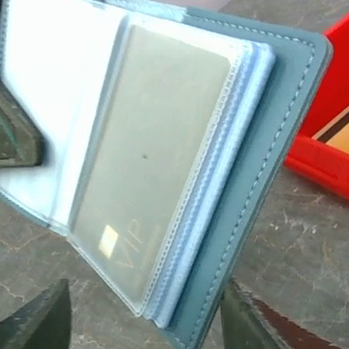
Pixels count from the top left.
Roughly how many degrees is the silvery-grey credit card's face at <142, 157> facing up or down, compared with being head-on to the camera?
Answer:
6° up.
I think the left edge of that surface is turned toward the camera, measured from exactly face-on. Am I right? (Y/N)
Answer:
N
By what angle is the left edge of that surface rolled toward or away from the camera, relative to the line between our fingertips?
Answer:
48° away.
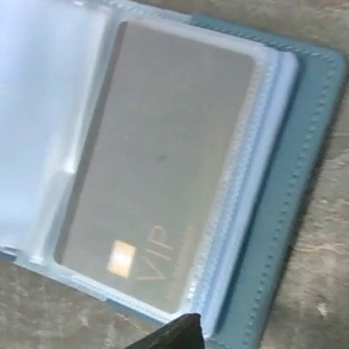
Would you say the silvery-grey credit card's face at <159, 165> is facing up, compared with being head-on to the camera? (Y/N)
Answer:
Y
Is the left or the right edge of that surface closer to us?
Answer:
Right.
